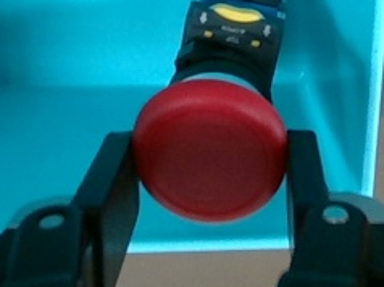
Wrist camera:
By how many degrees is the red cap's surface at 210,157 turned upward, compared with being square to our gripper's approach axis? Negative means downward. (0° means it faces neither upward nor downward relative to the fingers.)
-7
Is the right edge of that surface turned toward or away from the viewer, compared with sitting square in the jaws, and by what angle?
2 degrees toward.
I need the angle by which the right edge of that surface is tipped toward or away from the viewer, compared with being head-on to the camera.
6 degrees toward.
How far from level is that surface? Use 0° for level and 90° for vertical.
8 degrees.
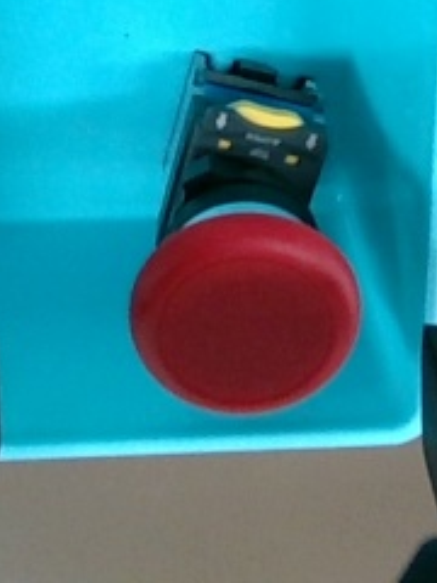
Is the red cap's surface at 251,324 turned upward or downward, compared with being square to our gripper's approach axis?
Down.
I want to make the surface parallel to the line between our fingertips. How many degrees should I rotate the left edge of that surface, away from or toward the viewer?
Turn it 4 degrees away from the viewer.
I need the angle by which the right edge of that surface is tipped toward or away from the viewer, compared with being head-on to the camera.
4 degrees away.
